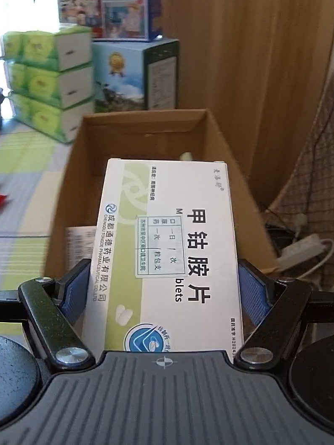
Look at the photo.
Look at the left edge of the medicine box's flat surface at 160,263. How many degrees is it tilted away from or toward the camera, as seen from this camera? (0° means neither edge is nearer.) 1 deg toward.
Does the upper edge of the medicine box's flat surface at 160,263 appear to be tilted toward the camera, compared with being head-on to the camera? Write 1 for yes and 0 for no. 0
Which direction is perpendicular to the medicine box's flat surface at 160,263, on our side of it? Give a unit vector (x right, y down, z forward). x=0.03, y=-0.50, z=-0.86
